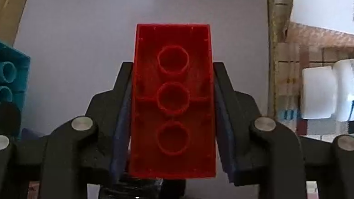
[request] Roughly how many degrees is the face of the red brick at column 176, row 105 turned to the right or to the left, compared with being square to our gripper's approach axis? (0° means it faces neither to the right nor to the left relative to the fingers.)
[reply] 4° left
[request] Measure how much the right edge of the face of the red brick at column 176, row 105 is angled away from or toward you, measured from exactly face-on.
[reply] 1° toward
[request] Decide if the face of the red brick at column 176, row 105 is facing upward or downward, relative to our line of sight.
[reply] up
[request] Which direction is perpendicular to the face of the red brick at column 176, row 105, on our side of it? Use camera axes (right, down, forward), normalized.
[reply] [-0.02, -0.16, -0.99]
